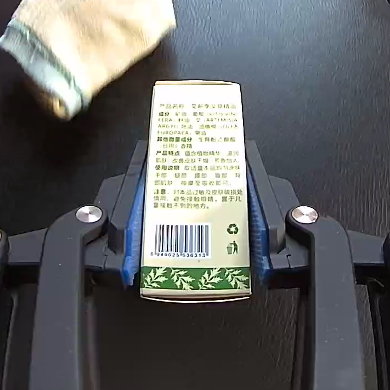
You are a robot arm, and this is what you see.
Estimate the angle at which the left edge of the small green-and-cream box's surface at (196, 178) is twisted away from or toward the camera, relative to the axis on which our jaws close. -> away by 2°
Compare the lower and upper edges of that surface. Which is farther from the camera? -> upper
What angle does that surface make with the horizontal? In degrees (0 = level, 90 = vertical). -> 3°
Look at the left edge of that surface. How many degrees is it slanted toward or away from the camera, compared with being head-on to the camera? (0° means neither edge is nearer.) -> away by 2°
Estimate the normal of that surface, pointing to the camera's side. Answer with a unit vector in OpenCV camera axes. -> x=-0.03, y=-0.27, z=-0.96
